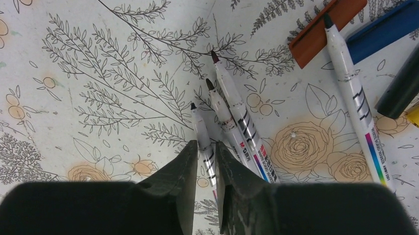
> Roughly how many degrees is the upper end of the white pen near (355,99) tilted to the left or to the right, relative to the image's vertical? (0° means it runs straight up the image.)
18° left.
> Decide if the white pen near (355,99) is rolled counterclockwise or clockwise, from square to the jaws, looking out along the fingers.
CCW.
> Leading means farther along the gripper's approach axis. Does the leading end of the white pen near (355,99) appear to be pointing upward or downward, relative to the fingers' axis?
Up.
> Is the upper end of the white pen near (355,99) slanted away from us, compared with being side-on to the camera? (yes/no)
No.
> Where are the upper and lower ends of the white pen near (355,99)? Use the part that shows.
(326,13) and (385,191)
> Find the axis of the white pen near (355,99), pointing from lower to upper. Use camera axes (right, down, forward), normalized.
[-0.51, -0.79, -0.35]
